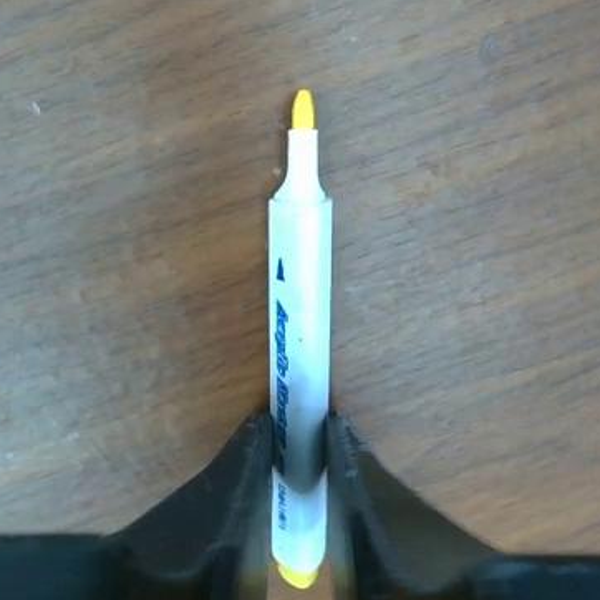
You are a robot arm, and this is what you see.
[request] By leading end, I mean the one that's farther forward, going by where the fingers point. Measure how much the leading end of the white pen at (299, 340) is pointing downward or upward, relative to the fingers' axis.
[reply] 59 degrees up
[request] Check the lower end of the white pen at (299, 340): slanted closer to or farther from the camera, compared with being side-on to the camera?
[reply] Farther
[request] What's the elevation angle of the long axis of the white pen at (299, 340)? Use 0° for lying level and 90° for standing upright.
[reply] 3 degrees
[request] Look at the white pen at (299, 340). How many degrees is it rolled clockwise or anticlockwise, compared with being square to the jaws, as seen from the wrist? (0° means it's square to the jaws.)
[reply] 0 degrees
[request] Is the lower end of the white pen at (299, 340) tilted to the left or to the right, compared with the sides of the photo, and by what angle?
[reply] 0 degrees
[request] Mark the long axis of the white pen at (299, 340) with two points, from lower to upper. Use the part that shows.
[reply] (300, 587) and (298, 90)
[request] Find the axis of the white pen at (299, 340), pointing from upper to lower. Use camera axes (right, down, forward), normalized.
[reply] (0.00, 0.97, 0.26)
